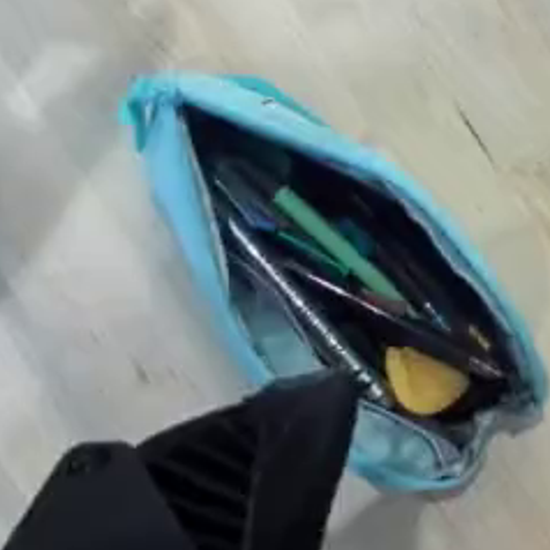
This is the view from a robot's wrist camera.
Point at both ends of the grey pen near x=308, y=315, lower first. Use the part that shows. x=391, y=407 and x=220, y=217
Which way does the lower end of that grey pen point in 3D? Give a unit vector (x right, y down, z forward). (0.65, 0.76, -0.07)
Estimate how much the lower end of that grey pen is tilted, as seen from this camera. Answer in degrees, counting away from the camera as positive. -1
